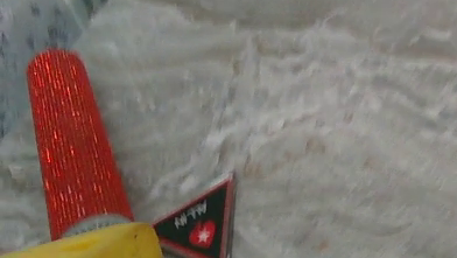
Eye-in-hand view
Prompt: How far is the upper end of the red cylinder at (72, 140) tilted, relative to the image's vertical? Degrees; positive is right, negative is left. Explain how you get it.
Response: Ends: upper (52, 49); lower (92, 231)
Result: -12

